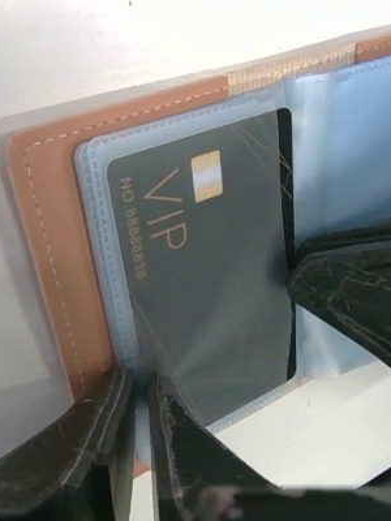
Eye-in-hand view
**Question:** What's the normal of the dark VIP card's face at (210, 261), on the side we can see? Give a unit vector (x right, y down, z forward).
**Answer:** x=0.51, y=0.26, z=-0.82

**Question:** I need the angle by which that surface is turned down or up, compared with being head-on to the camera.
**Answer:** Down by 18 deg.

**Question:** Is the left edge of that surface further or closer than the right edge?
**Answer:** Closer.

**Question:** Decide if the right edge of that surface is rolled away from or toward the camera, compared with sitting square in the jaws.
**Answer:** Away.

